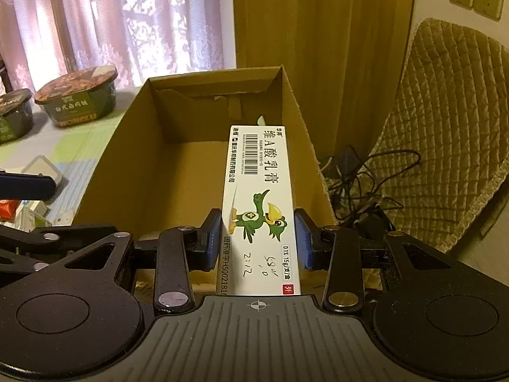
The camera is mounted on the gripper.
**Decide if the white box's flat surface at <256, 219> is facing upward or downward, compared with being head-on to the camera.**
up

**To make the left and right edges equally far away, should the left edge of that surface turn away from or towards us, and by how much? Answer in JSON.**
{"turn": "towards", "degrees": 1}

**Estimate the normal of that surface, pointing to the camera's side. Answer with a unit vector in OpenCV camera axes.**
x=-0.02, y=-0.61, z=-0.79

